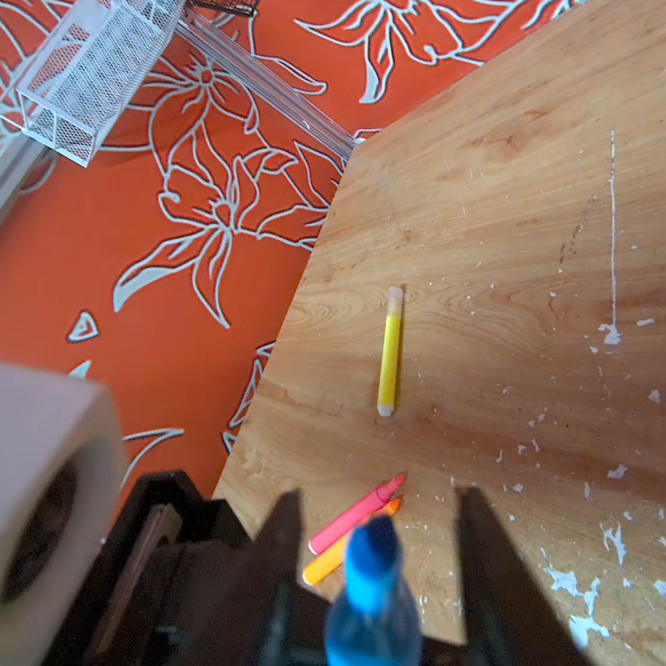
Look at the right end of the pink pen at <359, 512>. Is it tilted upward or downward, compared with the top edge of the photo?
Up.
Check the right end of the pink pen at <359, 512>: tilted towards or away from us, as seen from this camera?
Towards.
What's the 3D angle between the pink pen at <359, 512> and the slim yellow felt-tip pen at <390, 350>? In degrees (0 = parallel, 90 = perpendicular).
71°.
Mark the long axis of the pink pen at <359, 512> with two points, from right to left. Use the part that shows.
<405, 478> and <310, 549>
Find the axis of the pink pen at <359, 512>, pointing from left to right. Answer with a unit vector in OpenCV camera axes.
(0.62, -0.58, -0.53)
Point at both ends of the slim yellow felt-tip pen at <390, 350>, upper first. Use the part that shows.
<396, 286> and <384, 416>
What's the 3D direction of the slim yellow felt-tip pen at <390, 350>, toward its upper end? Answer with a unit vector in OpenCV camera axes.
(0.16, -0.85, 0.50)
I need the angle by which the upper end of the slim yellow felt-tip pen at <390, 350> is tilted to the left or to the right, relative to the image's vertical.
5° right.
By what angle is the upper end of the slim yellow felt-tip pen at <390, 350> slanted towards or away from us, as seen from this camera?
29° away.
